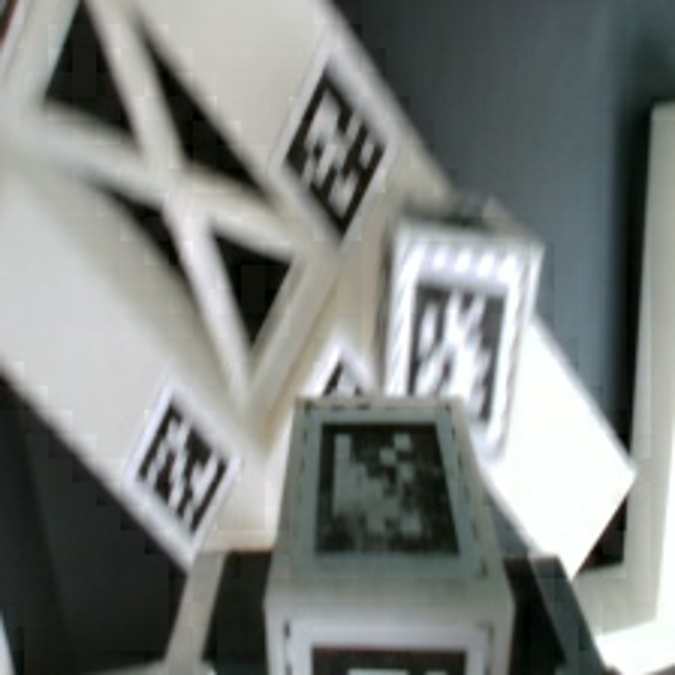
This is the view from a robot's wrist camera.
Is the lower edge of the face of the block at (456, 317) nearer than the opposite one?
Nope
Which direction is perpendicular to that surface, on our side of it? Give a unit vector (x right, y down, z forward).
x=0.05, y=0.31, z=-0.95
